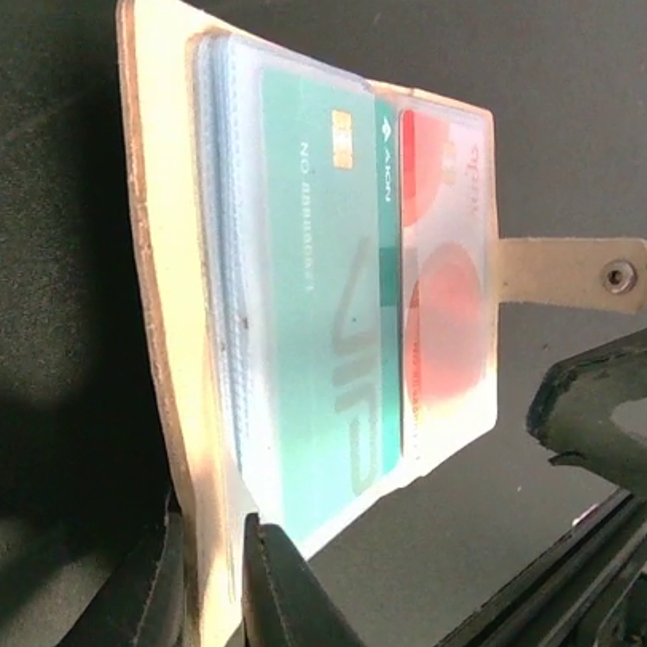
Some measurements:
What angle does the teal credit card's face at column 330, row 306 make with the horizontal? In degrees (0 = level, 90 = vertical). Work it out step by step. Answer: Normal (right, down, forward): (0.86, 0.06, -0.51)
Up: (0.82, 0.04, -0.57)
Result: 4 deg
